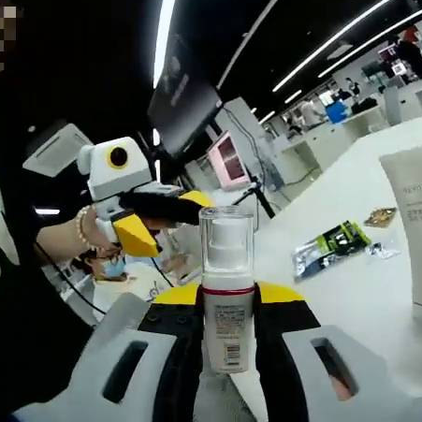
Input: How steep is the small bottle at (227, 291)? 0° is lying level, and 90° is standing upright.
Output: 58 degrees
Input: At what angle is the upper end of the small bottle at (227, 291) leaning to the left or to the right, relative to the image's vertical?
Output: 2 degrees to the left
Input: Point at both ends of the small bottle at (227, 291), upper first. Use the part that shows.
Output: (225, 207) and (230, 372)
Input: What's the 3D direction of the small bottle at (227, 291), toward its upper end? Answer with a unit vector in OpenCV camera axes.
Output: x=-0.03, y=-1.00, z=-0.05
